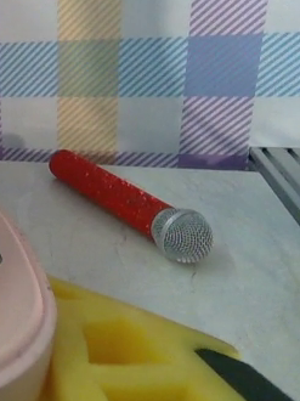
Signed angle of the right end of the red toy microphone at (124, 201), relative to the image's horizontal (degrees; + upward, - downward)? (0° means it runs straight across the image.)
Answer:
-31
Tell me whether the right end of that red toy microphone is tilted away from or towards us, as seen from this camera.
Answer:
towards
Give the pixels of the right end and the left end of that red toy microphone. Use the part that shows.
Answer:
(208, 252) and (51, 156)
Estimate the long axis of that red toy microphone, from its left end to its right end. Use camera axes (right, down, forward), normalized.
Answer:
(0.64, 0.38, -0.67)
